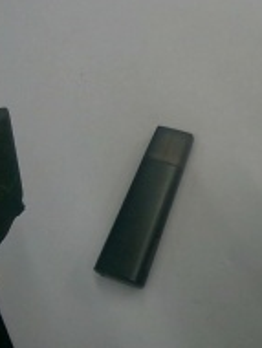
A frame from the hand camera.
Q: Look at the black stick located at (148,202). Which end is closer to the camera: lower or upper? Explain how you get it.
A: Ends: upper (178,129); lower (117,281)
Axis, lower to upper (right, down, forward): x=0.37, y=-0.86, z=0.35
Result: Lower
